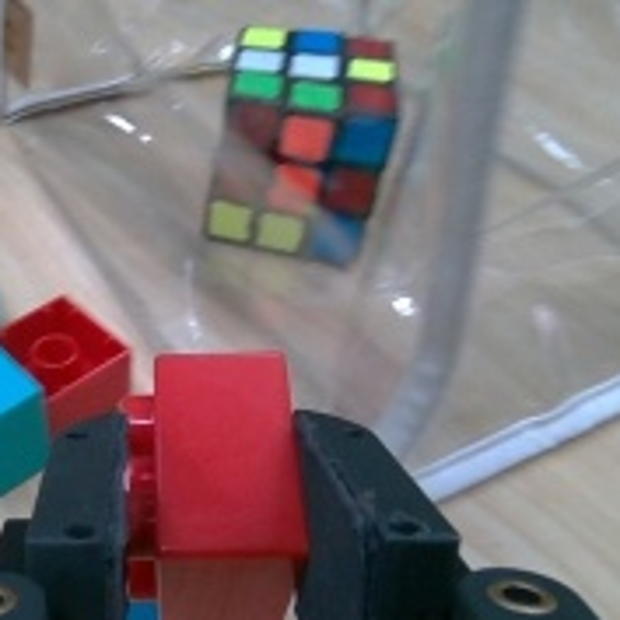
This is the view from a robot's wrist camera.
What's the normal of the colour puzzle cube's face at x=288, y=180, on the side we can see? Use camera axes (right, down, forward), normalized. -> x=-0.09, y=0.63, z=-0.77
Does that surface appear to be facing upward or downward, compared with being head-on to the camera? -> Downward.
